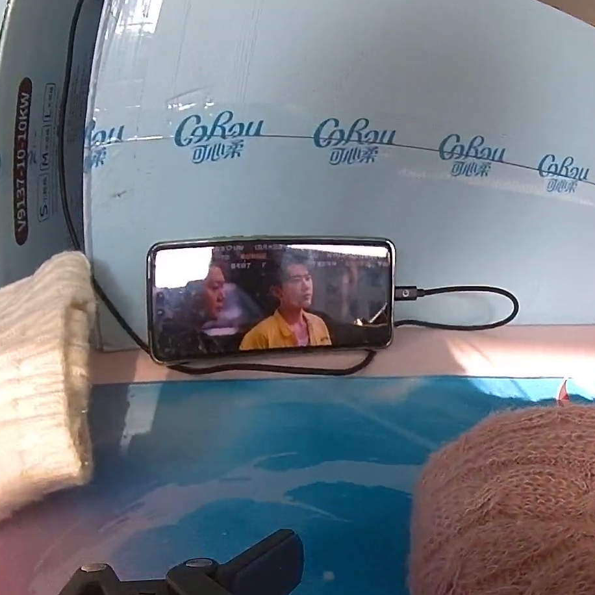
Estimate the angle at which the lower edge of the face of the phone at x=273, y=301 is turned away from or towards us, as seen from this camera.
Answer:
away from us by 1 degree
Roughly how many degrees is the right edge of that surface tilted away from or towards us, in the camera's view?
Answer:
away from us by 6 degrees
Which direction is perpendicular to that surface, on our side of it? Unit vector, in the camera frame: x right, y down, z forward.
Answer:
x=0.15, y=0.01, z=-0.99
